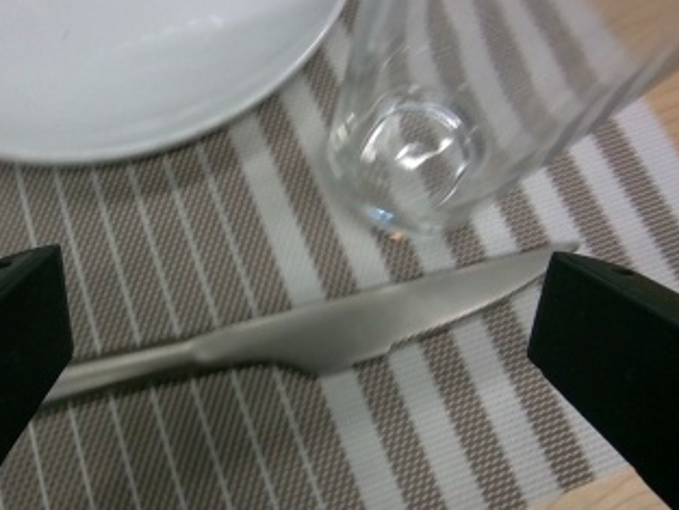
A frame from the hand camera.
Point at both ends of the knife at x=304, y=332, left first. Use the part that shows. x=42, y=392 and x=583, y=268
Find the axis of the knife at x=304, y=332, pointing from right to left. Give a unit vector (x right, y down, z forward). (-0.95, 0.21, -0.22)
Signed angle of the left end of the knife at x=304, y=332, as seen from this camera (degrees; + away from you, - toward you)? -9
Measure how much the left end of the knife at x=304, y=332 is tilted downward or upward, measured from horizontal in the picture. 13 degrees down
